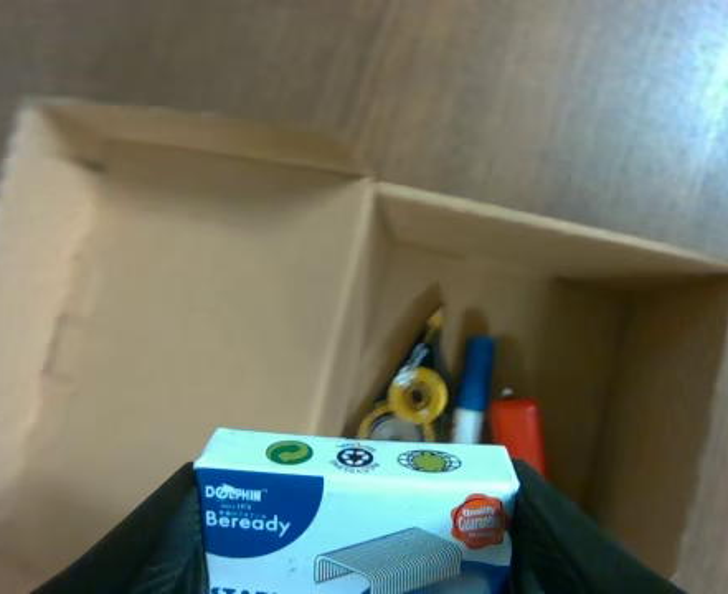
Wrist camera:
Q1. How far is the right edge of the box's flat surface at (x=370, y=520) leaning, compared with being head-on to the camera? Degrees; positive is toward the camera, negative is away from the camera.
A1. 0

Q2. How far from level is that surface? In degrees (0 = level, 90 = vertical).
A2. 16°

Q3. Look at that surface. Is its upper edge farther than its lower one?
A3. no

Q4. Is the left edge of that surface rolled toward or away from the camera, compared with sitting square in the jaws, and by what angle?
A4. away by 1°

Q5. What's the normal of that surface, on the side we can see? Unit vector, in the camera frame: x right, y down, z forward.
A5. (-0.01, 0.21, -0.98)

